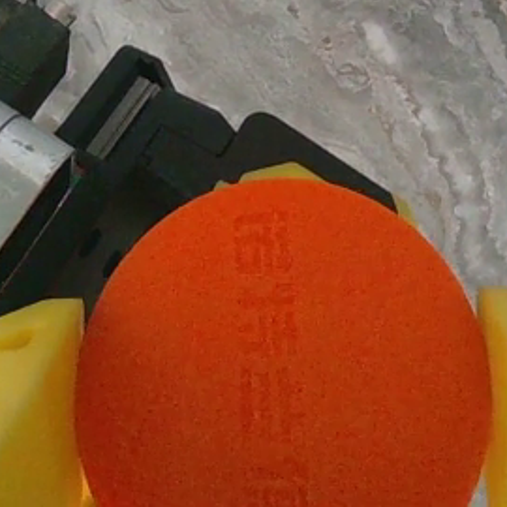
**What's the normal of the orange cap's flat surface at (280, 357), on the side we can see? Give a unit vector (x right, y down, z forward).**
[-0.04, -0.15, -0.99]

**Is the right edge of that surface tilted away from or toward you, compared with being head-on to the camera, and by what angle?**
0°.

